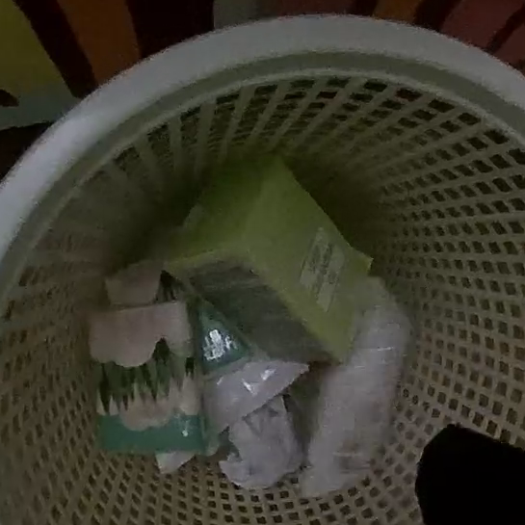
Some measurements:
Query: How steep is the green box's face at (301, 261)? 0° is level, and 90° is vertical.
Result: 35 deg
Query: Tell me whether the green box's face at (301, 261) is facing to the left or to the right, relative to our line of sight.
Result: To the right
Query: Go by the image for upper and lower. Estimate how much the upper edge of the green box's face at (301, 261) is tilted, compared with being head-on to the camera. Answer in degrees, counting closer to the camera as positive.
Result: -12
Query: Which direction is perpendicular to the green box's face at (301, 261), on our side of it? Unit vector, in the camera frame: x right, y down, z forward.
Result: x=0.68, y=-0.14, z=-0.72
